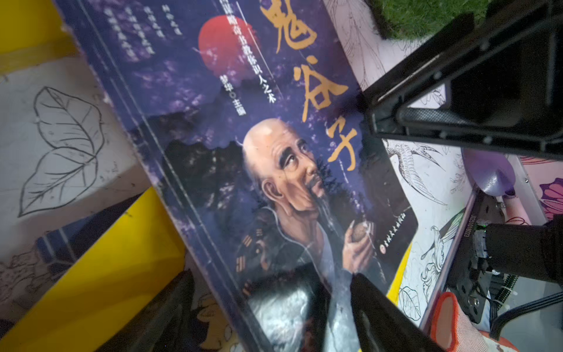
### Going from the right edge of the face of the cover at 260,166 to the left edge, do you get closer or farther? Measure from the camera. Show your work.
Normal (right, down, forward): (0.52, -0.20, -0.83)
Result: Closer.

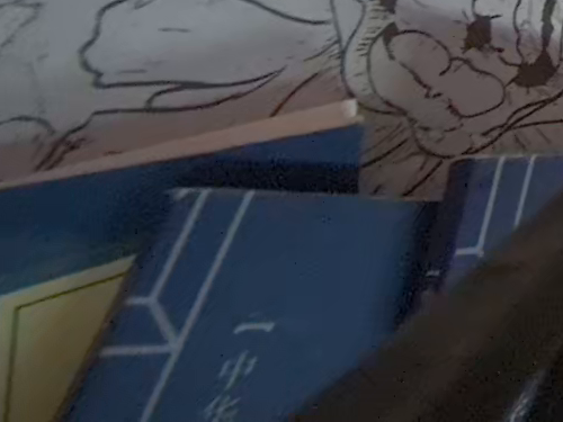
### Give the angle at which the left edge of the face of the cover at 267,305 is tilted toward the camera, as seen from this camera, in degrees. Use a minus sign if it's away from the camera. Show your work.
Normal (right, down, forward): (0.11, 0.03, -0.99)
Result: 7

